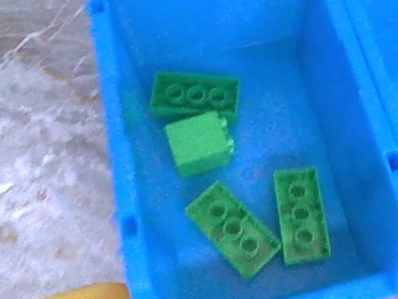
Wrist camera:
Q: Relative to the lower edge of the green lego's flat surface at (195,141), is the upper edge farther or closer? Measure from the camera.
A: farther
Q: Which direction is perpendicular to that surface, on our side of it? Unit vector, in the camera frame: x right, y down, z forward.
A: [-0.06, -0.31, -0.95]
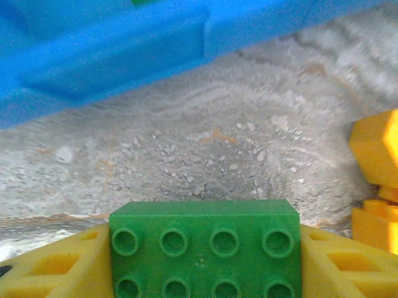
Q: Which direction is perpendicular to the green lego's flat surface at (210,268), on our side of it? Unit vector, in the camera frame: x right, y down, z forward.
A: [-0.11, -0.03, -0.99]
